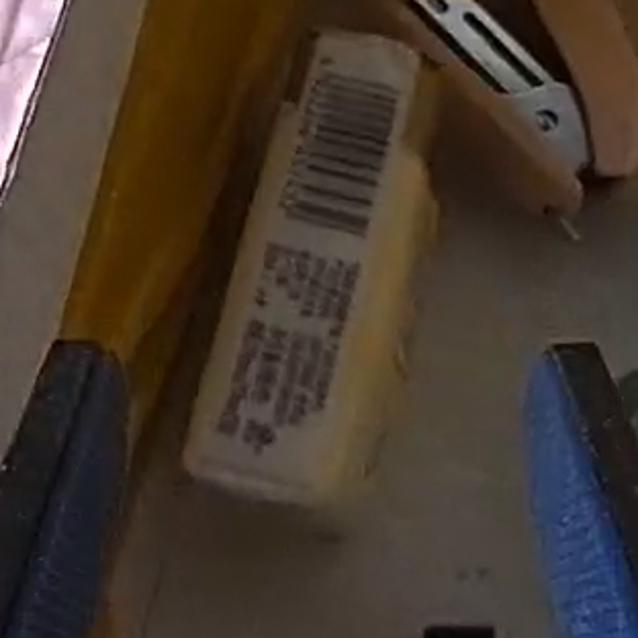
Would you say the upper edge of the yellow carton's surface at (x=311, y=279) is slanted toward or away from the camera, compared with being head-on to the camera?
Away from the camera.
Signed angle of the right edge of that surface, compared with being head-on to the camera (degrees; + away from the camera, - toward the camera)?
-2
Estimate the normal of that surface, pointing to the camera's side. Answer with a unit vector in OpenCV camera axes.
x=-0.03, y=-0.21, z=-0.98
